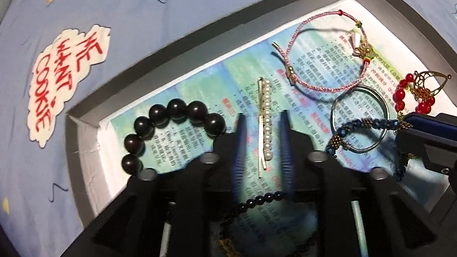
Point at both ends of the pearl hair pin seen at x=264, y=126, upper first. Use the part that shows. x=264, y=77 and x=265, y=175
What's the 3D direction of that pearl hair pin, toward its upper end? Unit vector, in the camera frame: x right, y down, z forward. (0.06, -0.97, 0.24)
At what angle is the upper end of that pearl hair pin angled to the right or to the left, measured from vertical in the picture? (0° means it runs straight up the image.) 0 degrees.
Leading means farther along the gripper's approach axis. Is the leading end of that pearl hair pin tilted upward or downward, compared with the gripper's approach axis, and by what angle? Up by 44 degrees.
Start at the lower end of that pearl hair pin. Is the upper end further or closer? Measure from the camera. Further.
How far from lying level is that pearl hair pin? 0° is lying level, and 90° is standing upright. 2 degrees.
